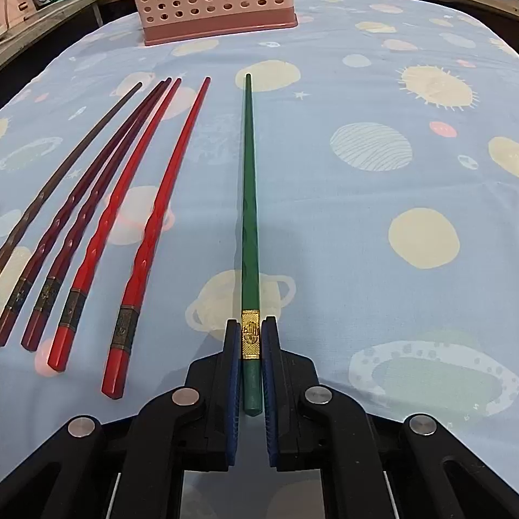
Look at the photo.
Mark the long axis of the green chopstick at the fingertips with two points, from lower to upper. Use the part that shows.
(251, 415) and (248, 73)
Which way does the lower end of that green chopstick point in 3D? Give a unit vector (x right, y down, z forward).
x=0.03, y=0.82, z=-0.57
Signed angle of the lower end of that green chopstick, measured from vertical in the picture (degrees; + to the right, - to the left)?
1
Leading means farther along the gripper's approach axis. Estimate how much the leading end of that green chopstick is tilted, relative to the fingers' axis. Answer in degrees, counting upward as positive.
38
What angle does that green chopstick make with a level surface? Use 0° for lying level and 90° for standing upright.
2°
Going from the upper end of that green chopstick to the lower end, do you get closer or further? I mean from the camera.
closer
